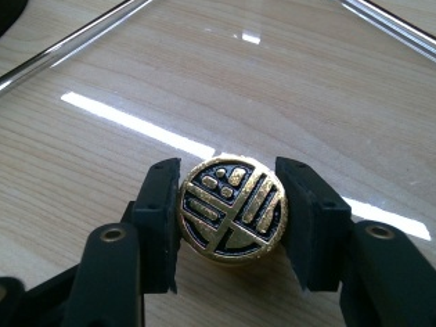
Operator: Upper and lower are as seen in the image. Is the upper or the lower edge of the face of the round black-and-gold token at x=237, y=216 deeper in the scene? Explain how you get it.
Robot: Normal (right, down, forward): (-0.03, -0.33, -0.94)
Result: Upper.
